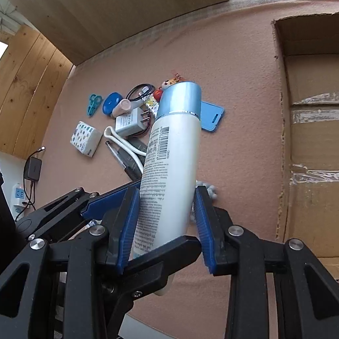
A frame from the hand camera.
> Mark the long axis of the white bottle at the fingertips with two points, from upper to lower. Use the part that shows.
(x=184, y=80) and (x=154, y=261)
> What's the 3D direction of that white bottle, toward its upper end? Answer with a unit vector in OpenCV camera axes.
x=0.16, y=-0.97, z=0.17
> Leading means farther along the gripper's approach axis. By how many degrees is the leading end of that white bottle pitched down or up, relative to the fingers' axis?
57° up
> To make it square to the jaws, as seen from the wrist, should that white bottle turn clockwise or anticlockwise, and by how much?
turn it 11° anticlockwise
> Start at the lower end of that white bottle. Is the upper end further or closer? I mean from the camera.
further
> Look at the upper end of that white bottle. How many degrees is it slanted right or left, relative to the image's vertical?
10° right
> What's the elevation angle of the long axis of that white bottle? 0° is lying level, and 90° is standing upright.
1°
